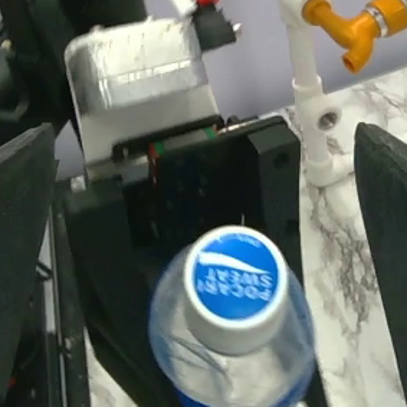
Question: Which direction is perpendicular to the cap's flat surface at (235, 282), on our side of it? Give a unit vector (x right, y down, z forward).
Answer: x=-0.14, y=-0.39, z=-0.91

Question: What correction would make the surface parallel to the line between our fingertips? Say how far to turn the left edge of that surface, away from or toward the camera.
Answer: turn it 5° toward the camera

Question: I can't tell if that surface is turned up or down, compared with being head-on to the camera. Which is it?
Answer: up

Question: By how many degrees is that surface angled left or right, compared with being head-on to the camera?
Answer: 6° left

